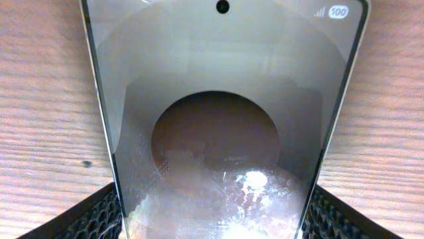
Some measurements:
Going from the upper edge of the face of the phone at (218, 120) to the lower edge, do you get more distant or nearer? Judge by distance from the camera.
More distant.

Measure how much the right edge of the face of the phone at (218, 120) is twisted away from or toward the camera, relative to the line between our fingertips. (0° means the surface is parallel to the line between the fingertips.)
0°.

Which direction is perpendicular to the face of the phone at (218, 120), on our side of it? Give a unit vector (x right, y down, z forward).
(-0.01, 0.35, -0.94)

